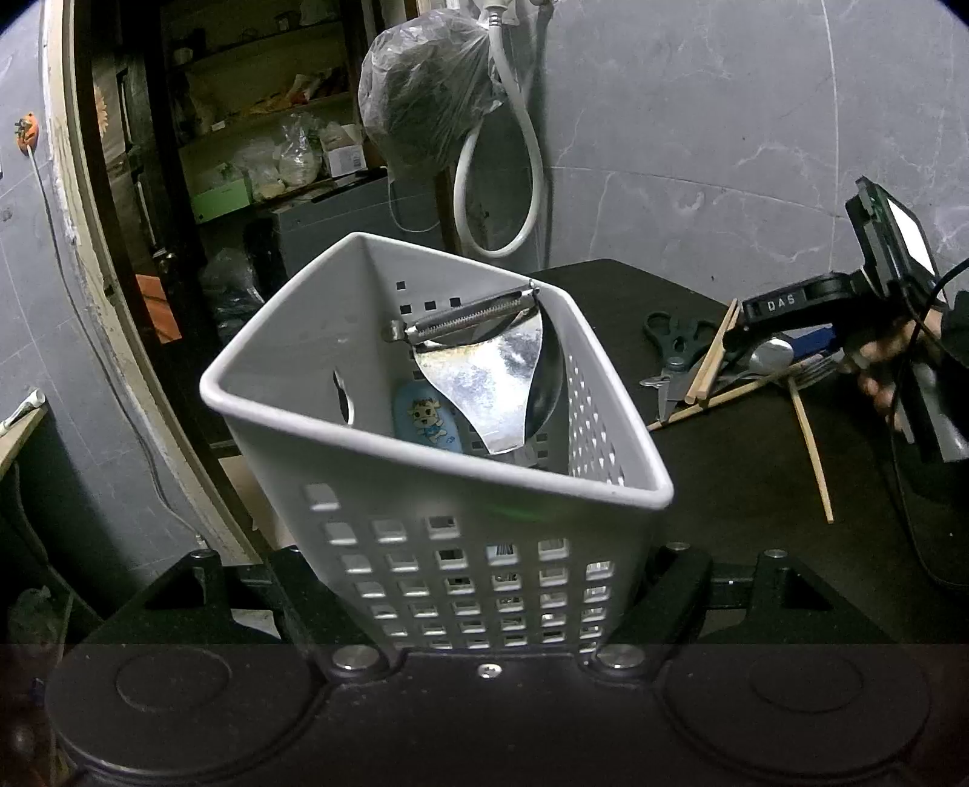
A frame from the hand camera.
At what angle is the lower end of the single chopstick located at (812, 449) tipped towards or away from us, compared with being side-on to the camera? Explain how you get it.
Ends: lower (831, 524); upper (788, 377)
Axis, upper to lower (right, down, forward): x=-0.32, y=0.57, z=-0.75
Result: Towards us by 47°

